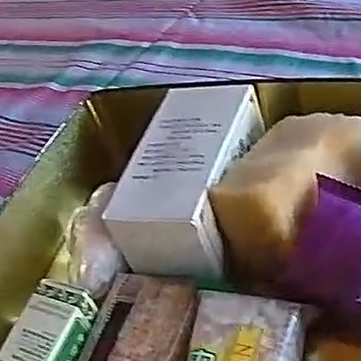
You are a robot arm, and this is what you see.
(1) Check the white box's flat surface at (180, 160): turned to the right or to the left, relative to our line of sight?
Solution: left
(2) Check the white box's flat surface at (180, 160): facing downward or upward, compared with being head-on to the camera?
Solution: up
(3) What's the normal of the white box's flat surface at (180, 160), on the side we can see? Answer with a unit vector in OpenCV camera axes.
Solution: [-0.33, -0.70, -0.64]
